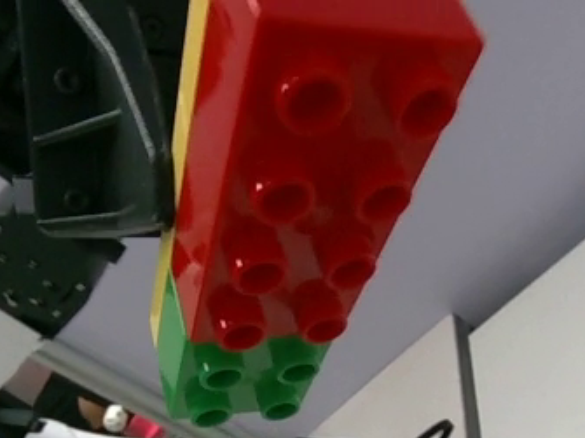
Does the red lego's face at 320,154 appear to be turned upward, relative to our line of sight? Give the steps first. Normal (right, down, forward): [0.05, 0.67, -0.74]
Result: No
